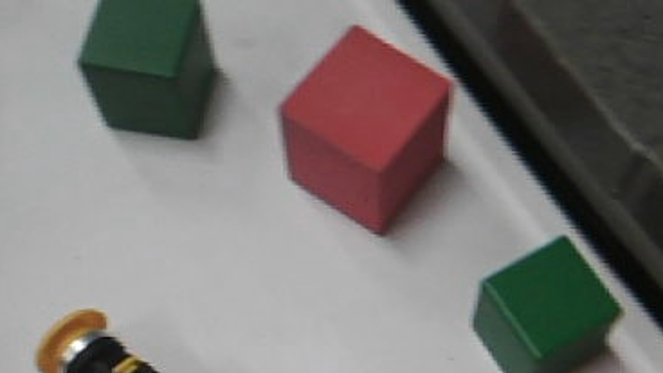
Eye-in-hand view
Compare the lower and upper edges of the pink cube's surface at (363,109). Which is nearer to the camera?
Lower

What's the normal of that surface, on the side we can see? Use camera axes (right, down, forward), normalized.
[-0.03, -0.52, -0.86]

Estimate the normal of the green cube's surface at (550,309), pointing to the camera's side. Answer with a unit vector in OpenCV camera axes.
[-0.06, -0.53, -0.85]

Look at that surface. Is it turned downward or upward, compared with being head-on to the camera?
Up

